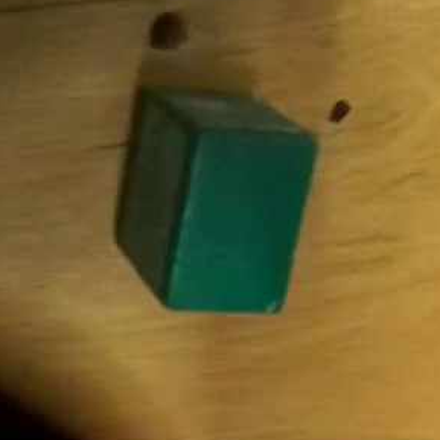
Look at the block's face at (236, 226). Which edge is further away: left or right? the right edge
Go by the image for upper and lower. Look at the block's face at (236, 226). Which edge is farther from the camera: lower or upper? the lower edge
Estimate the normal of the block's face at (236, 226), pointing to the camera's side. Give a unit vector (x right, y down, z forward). (0.31, 0.32, -0.90)
